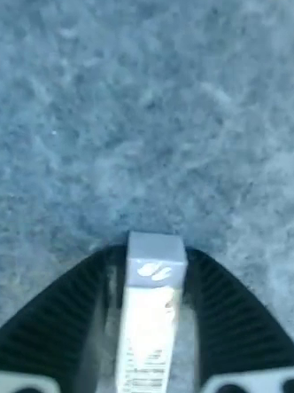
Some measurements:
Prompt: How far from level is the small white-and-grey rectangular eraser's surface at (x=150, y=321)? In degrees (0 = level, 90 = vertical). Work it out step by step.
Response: Normal (right, down, forward): (0.03, 0.43, -0.90)
Up: (-0.04, 0.40, -0.92)
Result: 5 degrees.

